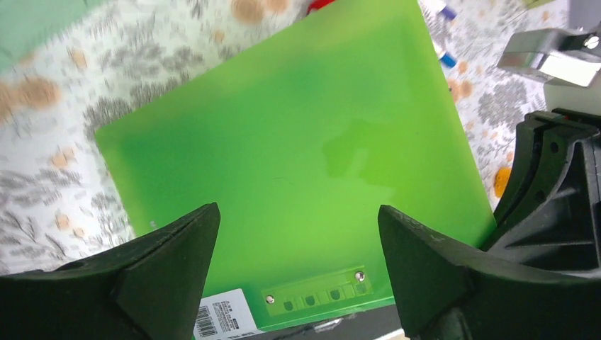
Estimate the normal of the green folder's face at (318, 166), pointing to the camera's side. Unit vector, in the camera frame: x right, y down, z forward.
[-0.16, 0.12, -0.98]

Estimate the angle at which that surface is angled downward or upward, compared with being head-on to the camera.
down by 7 degrees

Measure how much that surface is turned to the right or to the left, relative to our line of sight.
left by 6 degrees

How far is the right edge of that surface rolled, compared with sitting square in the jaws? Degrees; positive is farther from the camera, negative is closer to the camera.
-9

